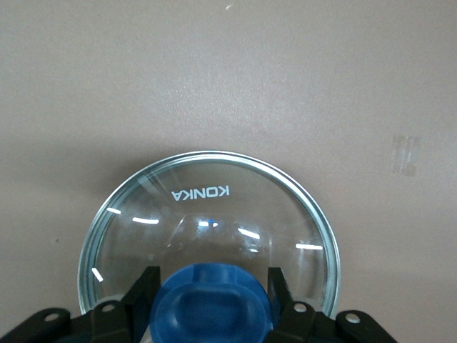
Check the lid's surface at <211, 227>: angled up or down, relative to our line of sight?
Down.
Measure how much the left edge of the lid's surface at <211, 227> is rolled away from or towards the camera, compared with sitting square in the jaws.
3° towards.
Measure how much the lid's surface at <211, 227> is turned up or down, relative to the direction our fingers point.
1° down.
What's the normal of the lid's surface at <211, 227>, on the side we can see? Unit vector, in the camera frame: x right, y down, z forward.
[0.04, 0.09, -0.99]
